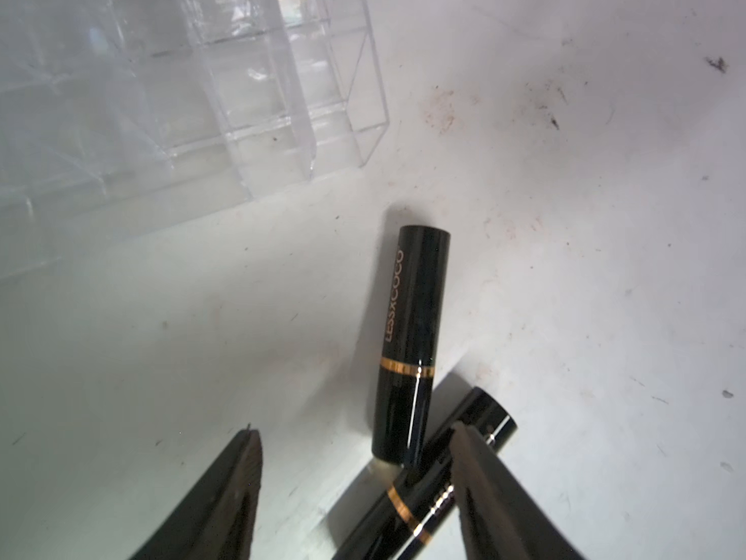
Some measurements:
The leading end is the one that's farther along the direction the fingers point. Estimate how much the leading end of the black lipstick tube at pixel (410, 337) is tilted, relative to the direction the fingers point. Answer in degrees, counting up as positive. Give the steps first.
Ends: upper (422, 225); lower (396, 464)
Axis, lower to upper (right, down, forward): (0.13, -0.99, 0.05)
Fingers: (-0.04, -0.52, 0.85)
Result: 56

